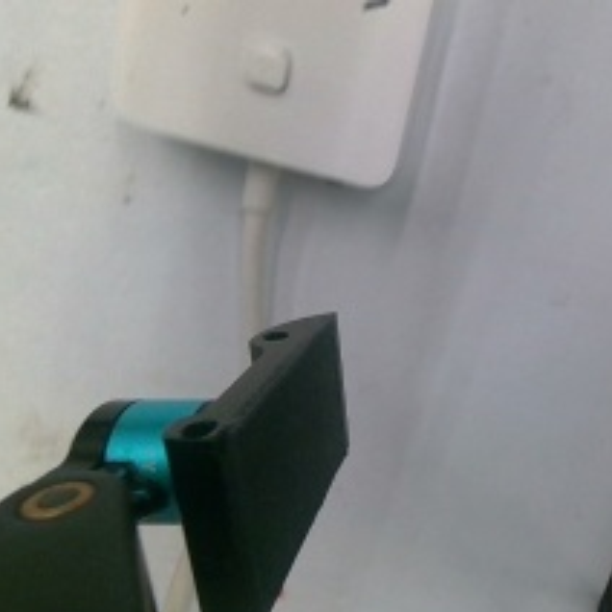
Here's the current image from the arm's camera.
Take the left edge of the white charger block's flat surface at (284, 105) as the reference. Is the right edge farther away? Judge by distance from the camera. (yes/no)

No

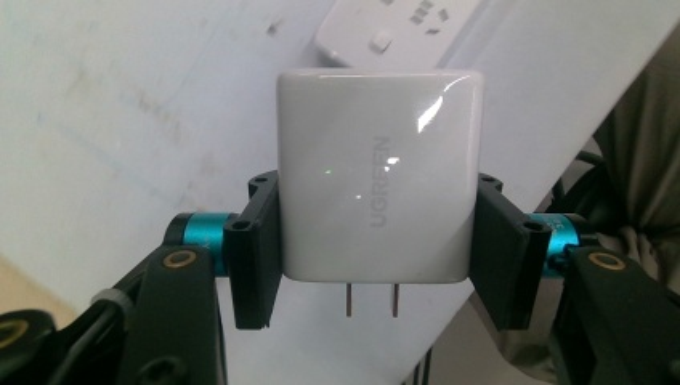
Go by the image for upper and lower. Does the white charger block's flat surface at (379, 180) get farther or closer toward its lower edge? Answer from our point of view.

Farther

